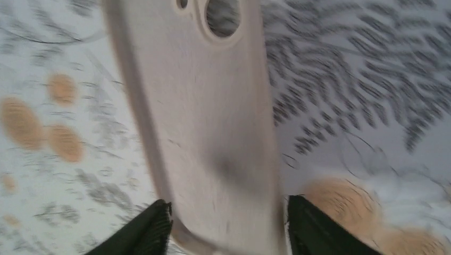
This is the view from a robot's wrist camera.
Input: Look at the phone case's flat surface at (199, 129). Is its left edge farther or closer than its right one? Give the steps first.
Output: Normal (right, down, forward): [-0.31, 0.32, -0.90]
Result: farther
